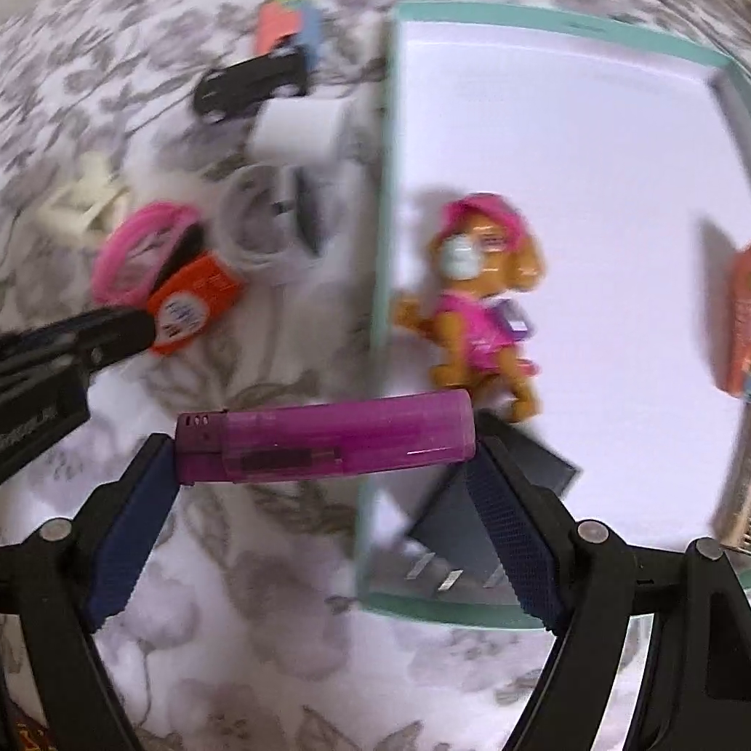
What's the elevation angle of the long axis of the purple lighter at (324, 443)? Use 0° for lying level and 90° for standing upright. 9°
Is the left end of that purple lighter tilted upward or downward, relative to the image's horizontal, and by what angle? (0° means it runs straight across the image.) 5° downward
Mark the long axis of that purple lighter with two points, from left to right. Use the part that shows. (174, 450) and (474, 426)
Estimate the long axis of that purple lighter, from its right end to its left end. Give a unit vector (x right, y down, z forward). (-0.99, 0.09, -0.08)
